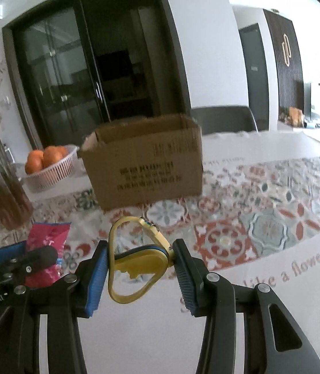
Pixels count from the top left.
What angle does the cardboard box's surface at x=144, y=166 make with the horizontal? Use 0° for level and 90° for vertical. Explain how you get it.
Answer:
Normal (right, down, forward): x=0.10, y=0.56, z=-0.82
Up: x=-0.13, y=-0.83, z=-0.55
Result: 88°
